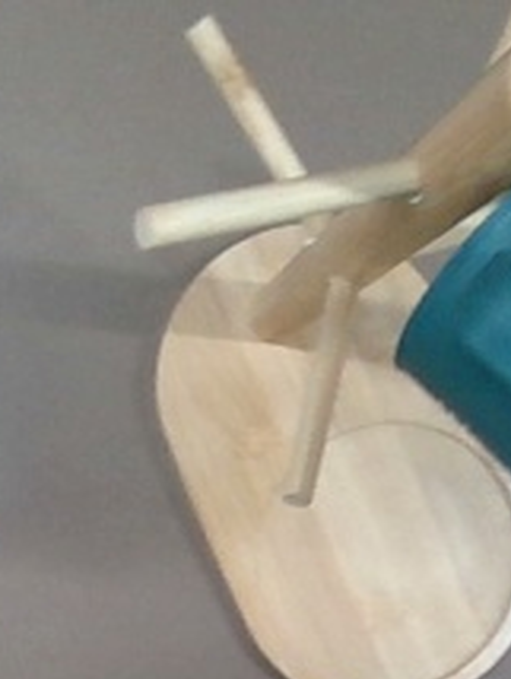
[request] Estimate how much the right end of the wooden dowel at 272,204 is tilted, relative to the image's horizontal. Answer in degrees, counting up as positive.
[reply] 11
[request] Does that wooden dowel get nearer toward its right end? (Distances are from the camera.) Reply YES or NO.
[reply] NO
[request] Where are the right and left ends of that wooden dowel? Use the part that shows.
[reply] 417,176 and 134,230
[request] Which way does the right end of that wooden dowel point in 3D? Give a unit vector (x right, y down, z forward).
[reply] [0.82, -0.16, 0.54]
